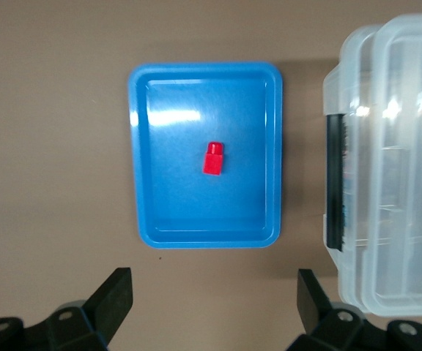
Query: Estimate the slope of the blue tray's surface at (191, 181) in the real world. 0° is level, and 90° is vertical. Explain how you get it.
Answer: Normal (right, down, forward): (-0.06, 0.16, -0.98)
Up: (-0.07, 0.16, -0.98)
Result: 0 degrees
